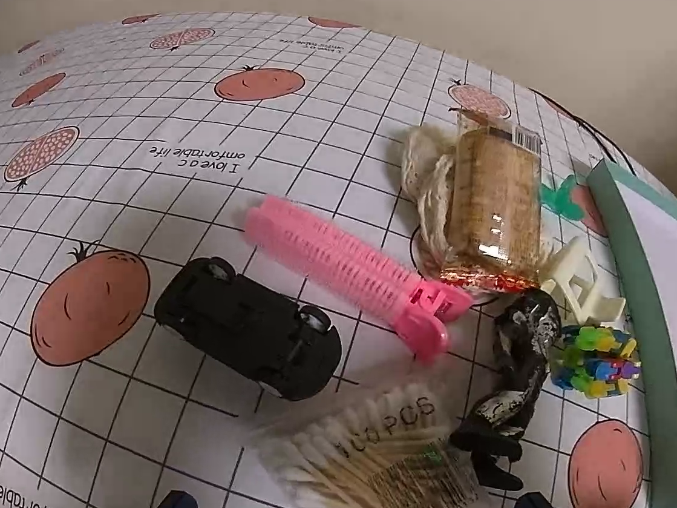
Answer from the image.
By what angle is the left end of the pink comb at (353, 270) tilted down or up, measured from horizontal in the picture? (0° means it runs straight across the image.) up by 31°
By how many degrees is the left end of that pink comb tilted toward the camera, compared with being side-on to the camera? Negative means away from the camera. -9
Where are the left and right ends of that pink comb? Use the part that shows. (249, 210) and (455, 335)
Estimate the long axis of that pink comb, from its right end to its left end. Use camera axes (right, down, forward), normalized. (-0.84, -0.51, 0.20)
